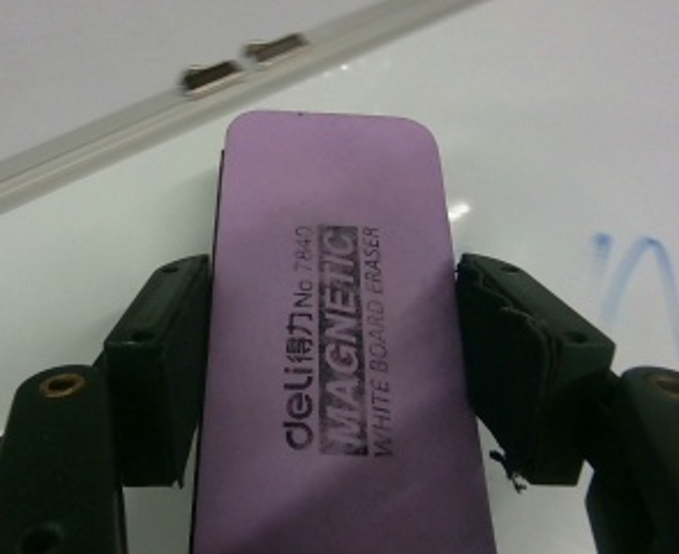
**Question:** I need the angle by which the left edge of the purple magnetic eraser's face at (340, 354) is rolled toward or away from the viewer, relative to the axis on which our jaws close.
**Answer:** 2 deg toward

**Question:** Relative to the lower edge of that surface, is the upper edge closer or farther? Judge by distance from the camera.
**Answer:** Farther

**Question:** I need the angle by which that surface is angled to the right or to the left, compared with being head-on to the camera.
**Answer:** 9 deg right

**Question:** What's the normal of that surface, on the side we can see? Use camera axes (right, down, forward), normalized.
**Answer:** (0.14, -0.42, -0.90)

